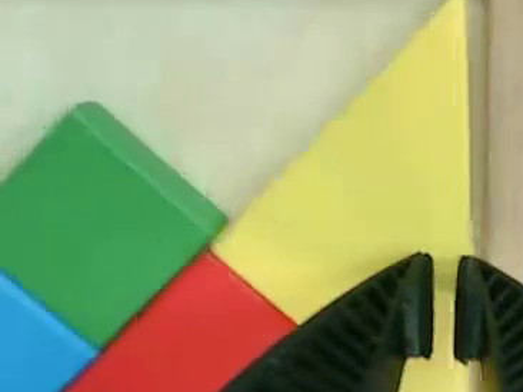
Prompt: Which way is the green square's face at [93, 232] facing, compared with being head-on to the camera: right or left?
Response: left

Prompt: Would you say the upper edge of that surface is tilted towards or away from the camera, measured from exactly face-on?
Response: towards the camera

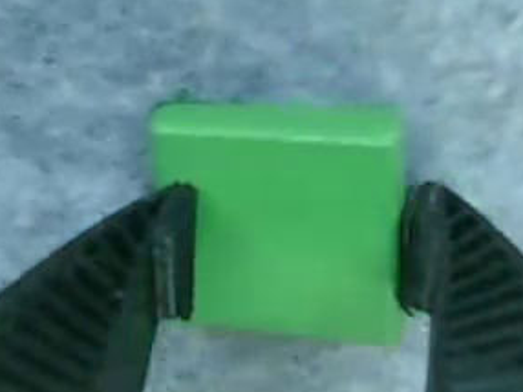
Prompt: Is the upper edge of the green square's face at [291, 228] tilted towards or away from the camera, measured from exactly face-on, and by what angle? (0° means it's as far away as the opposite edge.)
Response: 33 degrees towards the camera

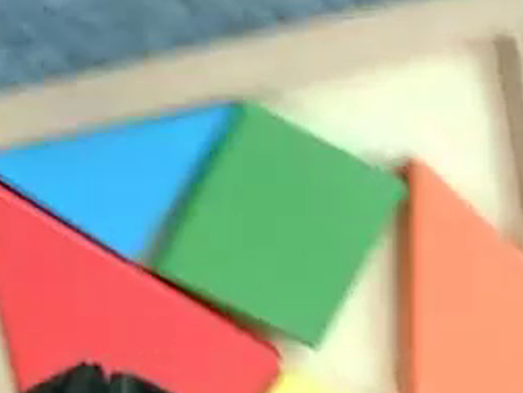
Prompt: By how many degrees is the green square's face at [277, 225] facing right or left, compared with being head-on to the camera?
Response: 11 degrees right

